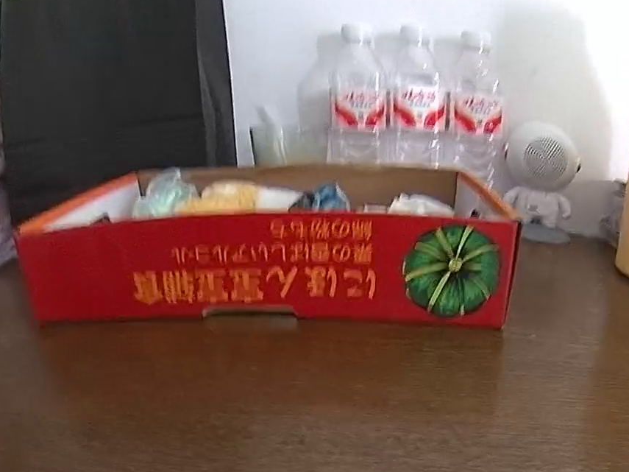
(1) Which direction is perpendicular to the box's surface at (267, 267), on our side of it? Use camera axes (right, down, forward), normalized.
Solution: (-0.09, 0.30, -0.95)
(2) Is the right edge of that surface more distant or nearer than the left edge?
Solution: nearer
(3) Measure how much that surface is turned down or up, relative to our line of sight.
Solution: down by 21 deg
